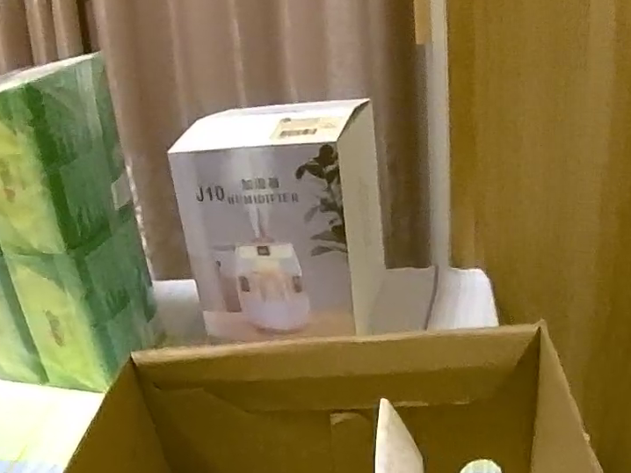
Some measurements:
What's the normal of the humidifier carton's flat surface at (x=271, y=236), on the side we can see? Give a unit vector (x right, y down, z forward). x=-0.26, y=0.40, z=-0.88
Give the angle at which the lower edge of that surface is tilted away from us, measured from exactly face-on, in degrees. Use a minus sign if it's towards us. 25
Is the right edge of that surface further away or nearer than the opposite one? nearer
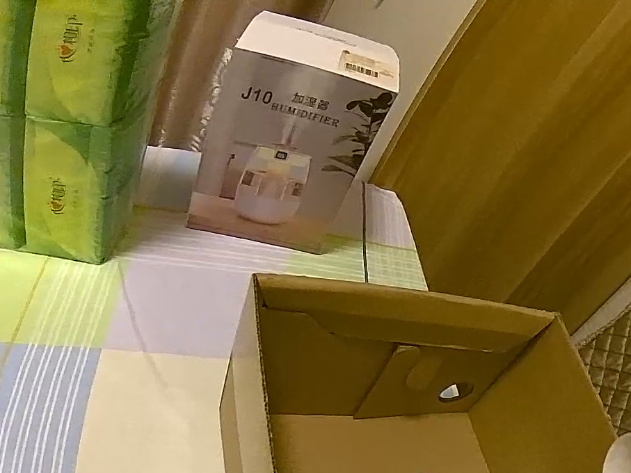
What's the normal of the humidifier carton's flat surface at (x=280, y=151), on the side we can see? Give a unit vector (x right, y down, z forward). x=-0.03, y=0.60, z=-0.80
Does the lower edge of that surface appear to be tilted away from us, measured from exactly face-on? yes
